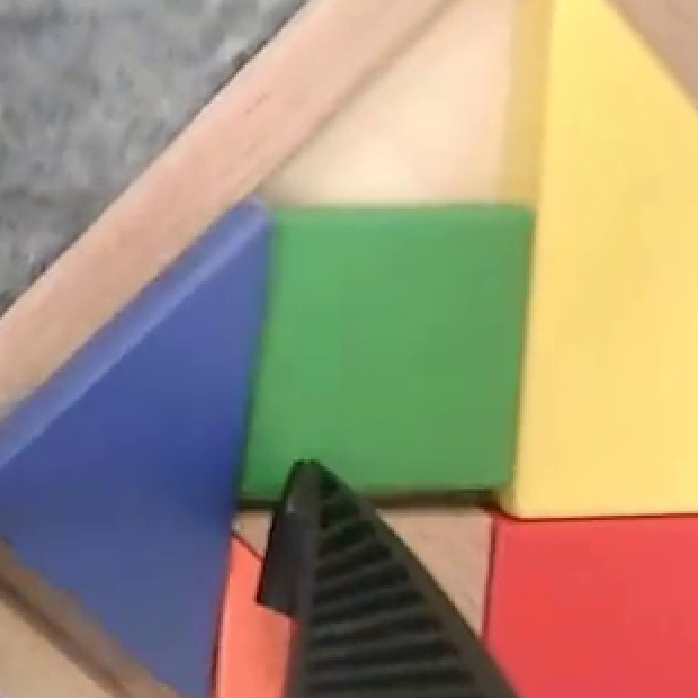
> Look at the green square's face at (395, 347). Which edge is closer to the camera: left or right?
Left.
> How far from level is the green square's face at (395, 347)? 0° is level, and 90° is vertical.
1°.
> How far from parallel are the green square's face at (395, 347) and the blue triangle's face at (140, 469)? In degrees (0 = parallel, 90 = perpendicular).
1°.
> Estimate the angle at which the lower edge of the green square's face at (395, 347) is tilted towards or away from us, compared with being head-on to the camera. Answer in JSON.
{"direction": "away", "degrees": 12}
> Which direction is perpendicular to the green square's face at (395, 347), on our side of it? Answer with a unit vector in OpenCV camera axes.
(0.37, 0.20, -0.91)
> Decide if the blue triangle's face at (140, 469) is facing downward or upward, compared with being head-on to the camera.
Down.
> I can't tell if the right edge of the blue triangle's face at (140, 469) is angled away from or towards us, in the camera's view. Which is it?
Away.
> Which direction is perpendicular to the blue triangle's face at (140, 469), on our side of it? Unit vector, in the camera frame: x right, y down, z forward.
(0.36, 0.22, -0.91)
